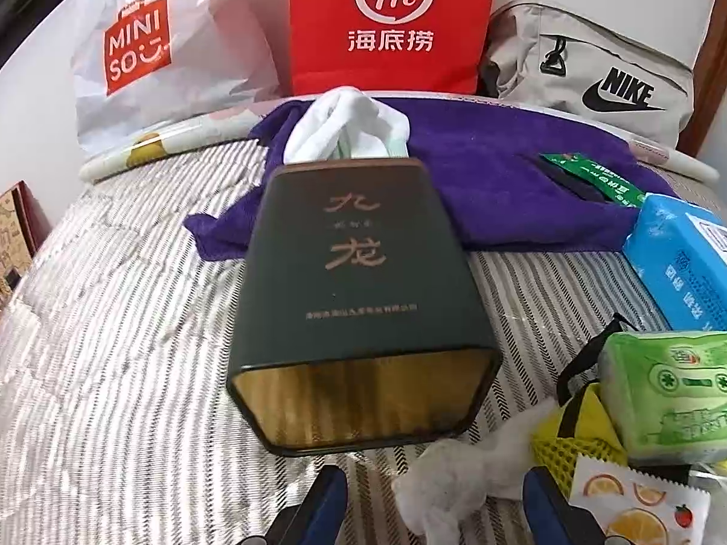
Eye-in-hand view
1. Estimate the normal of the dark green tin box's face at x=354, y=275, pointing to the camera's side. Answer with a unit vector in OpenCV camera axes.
(-0.02, -0.74, -0.67)
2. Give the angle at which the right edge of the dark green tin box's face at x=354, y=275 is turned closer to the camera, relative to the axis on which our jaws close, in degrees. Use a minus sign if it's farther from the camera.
-6
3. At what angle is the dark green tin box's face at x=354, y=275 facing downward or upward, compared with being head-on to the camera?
47 degrees upward
